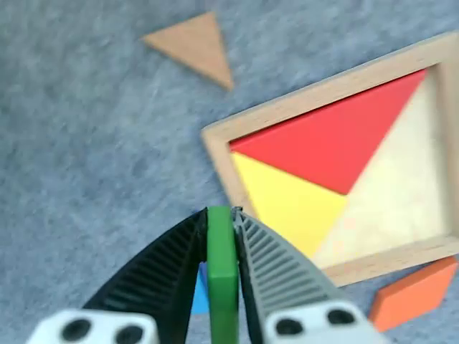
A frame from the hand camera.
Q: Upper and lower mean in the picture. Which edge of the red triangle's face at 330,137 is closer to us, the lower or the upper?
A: the upper edge
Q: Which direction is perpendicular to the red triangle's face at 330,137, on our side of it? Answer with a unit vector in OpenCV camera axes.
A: [-0.05, 0.41, -0.91]
